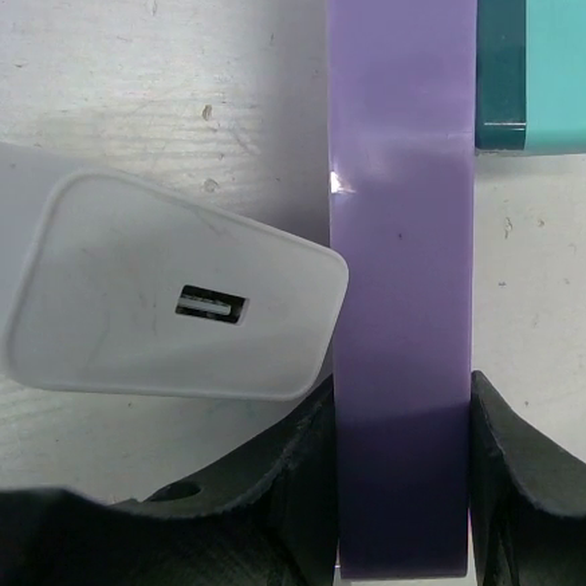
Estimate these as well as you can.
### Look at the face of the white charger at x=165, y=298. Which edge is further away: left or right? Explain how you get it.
Normal (right, down, forward): [0.57, 0.23, -0.79]
Result: right

